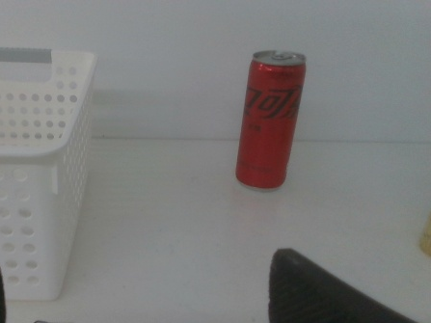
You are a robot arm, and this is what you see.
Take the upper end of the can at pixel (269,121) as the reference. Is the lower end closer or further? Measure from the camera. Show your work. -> Ends: lower (257,187); upper (281,51)
Axis, upper to lower (right, down, forward): (-0.09, 0.85, 0.52)
Result: Further
